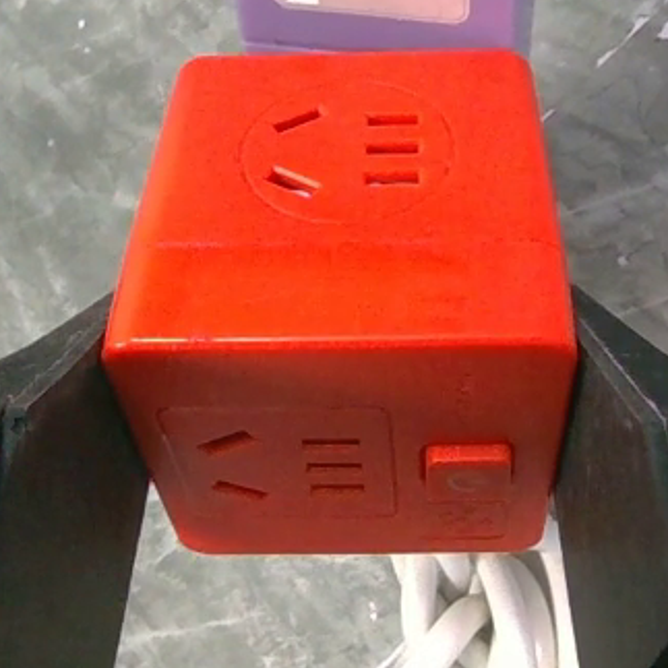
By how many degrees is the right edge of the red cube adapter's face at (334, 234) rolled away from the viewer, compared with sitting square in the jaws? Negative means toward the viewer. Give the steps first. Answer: Normal (right, down, forward): [-0.08, -0.58, -0.81]
Line between the fingertips: [1.00, 0.01, -0.07]
Result: -1
